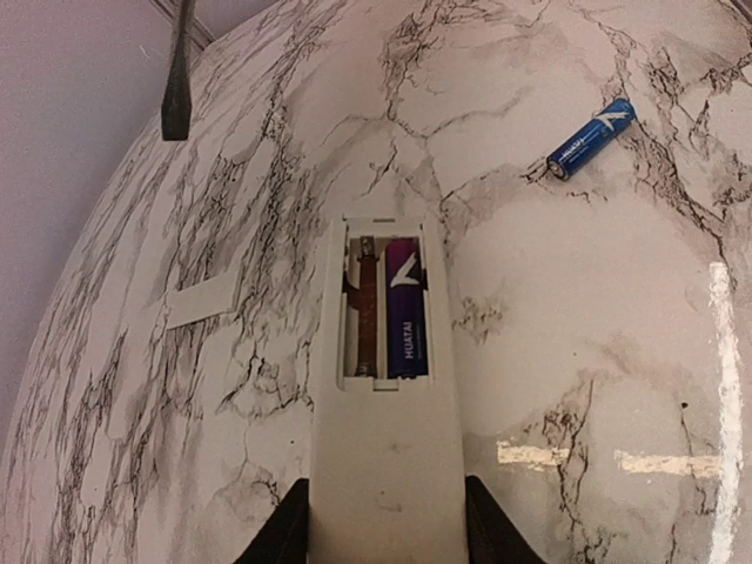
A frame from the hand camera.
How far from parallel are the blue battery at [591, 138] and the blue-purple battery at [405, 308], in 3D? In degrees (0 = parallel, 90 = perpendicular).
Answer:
62°.
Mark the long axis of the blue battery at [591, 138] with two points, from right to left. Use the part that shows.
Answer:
[630, 103] and [552, 173]
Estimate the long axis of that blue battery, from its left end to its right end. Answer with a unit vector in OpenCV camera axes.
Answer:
[0.75, -0.65, -0.14]
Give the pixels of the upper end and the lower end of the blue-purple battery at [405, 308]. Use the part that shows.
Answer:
[402, 239] and [407, 377]
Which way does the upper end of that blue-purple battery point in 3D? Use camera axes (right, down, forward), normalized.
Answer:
[0.01, -0.84, 0.55]
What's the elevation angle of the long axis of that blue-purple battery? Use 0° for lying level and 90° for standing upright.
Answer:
2°.
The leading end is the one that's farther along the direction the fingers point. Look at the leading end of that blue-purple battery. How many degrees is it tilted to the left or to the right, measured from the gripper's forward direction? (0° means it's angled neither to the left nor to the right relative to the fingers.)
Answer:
0°.
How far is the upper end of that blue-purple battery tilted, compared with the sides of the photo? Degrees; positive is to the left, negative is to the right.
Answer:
2
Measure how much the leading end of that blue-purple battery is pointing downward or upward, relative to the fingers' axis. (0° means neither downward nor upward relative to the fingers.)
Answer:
Up by 34°.
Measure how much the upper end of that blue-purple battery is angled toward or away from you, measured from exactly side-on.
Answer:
Away by 30°.
